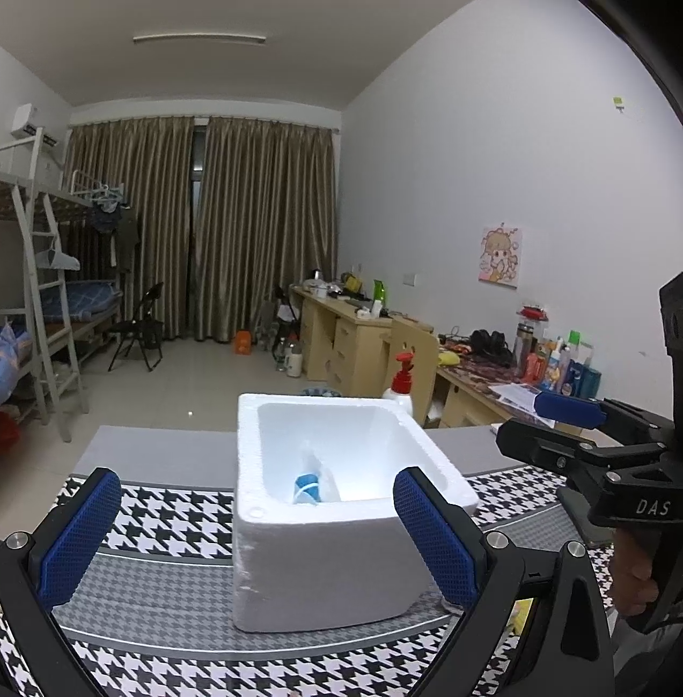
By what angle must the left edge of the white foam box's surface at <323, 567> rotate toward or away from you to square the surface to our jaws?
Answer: turn it away from me by 2 degrees
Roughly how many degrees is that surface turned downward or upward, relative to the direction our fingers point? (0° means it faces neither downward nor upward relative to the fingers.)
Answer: downward by 5 degrees
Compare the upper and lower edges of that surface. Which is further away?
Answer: the lower edge
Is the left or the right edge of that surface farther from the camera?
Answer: the right edge
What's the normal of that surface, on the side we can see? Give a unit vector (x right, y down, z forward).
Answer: x=0.28, y=0.28, z=-0.92
